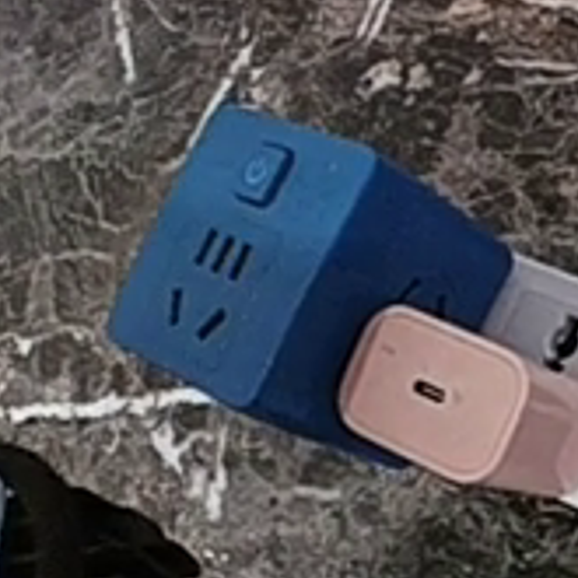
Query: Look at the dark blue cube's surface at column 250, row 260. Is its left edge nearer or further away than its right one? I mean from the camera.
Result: further away
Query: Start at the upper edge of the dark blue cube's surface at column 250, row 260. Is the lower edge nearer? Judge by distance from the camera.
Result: yes
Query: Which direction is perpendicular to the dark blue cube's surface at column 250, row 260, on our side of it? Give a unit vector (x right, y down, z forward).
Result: (-0.64, -0.33, -0.69)
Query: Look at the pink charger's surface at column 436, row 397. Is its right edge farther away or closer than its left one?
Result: closer
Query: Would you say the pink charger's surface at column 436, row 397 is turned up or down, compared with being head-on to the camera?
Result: up
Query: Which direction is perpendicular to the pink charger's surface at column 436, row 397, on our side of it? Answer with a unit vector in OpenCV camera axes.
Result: (-0.60, -0.23, -0.76)
